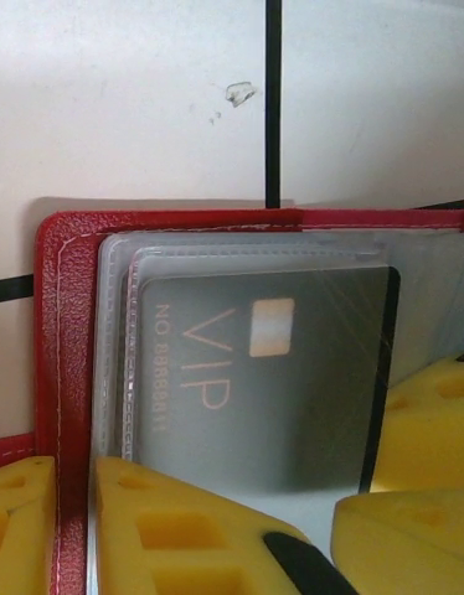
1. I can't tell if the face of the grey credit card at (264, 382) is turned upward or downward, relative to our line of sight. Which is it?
downward
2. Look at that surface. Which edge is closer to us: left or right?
the left edge
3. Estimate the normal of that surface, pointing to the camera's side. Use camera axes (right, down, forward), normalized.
[0.55, 0.17, -0.82]
